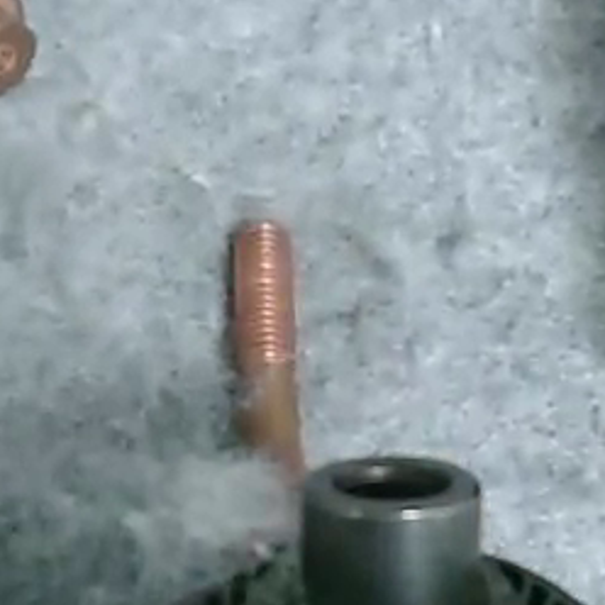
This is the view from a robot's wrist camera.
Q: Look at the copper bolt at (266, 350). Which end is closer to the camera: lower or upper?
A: Lower
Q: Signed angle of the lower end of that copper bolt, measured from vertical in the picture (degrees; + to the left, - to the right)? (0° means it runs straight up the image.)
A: -4
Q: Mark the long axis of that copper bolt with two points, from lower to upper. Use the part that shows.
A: (275, 478) and (257, 220)
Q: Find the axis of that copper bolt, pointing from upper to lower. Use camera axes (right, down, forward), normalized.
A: x=0.07, y=0.90, z=-0.43
